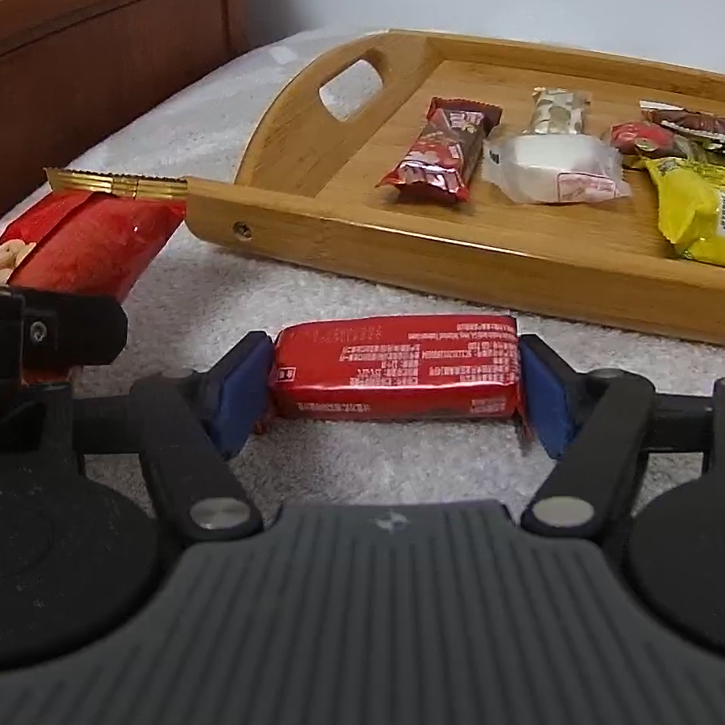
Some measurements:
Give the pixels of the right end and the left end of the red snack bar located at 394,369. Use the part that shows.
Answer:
519,364 and 269,369
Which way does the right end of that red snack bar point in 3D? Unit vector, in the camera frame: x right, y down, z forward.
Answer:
[0.98, -0.01, -0.20]
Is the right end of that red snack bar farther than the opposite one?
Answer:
no
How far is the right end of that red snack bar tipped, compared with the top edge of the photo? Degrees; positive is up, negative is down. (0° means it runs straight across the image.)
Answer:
1
